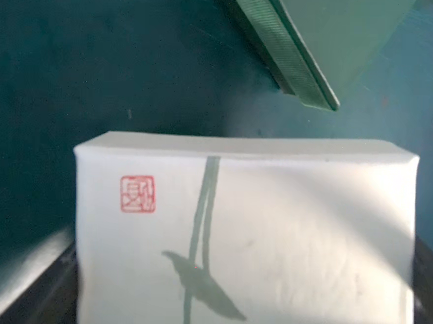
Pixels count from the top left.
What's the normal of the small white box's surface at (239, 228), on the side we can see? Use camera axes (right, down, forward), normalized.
(-0.06, 0.33, -0.94)
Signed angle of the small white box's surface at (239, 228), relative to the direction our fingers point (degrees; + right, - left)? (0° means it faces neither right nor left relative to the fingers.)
1
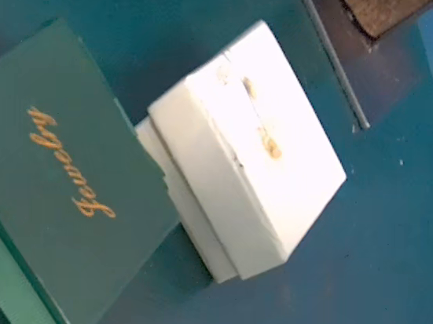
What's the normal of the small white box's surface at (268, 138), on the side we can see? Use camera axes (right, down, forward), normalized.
(0.78, -0.40, -0.47)
